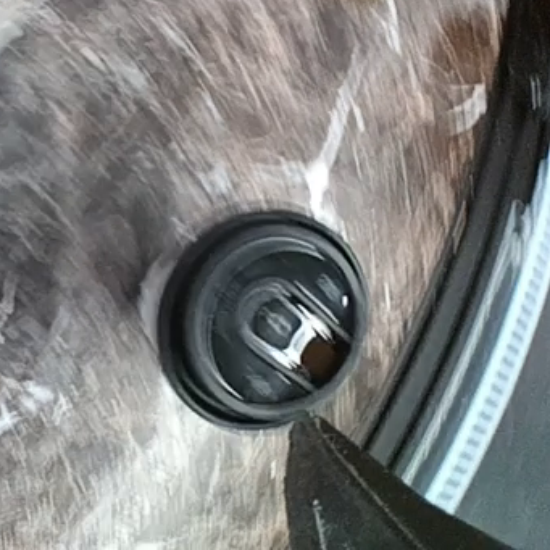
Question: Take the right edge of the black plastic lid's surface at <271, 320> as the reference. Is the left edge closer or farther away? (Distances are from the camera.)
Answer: Closer

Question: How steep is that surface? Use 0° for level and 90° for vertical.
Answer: 2 degrees

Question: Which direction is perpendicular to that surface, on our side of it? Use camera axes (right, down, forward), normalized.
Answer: [0.37, -0.01, -0.93]

